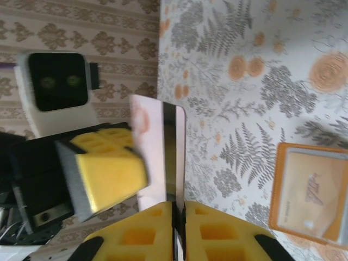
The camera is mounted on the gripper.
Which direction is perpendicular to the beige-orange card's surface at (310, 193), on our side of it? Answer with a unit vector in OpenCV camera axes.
[-0.52, 0.10, -0.85]
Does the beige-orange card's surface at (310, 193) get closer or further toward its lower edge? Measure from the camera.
Further.
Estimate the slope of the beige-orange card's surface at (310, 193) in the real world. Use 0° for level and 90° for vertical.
33°.
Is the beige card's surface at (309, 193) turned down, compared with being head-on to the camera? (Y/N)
Y
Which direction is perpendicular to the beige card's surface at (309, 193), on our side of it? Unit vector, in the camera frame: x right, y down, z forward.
[-0.52, 0.10, -0.85]
